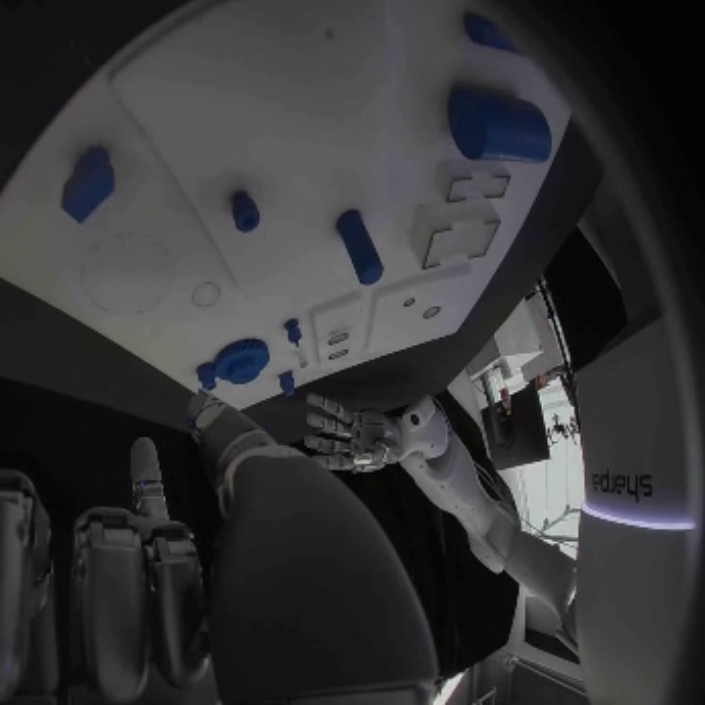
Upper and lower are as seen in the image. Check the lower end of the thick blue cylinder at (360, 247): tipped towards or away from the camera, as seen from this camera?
towards the camera
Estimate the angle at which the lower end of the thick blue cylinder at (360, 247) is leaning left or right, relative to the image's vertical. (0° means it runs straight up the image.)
right by 23°
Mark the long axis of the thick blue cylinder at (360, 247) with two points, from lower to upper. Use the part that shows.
(374, 282) and (345, 213)
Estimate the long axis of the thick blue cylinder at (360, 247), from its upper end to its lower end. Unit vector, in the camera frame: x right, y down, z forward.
(0.32, 0.91, -0.27)
